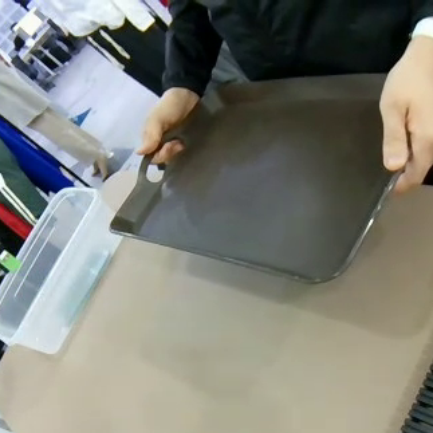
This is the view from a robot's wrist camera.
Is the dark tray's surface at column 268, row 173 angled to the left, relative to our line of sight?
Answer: Yes.
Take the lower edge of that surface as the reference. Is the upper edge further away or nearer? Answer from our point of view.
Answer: Further away.
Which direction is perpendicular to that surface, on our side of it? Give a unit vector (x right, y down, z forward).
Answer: [-0.64, -0.52, -0.57]
